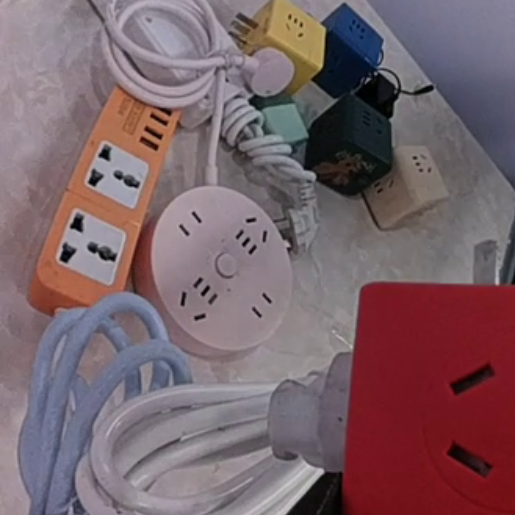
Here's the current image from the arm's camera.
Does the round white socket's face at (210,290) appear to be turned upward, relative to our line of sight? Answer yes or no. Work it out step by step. Normal (right, down, forward): (0.54, -0.26, -0.80)
Result: Yes.
